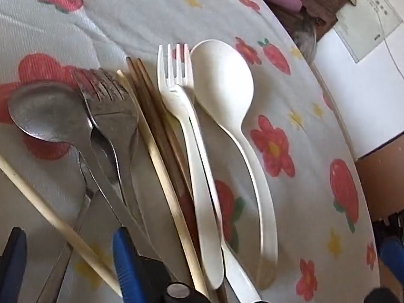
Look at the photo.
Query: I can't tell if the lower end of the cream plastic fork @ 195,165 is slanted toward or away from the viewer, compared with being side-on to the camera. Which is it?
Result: toward
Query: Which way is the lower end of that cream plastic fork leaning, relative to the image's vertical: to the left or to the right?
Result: right
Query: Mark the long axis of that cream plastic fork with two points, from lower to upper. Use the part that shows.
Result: 218,288 and 158,46
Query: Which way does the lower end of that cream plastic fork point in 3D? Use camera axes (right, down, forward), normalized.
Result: x=0.25, y=0.91, z=-0.33
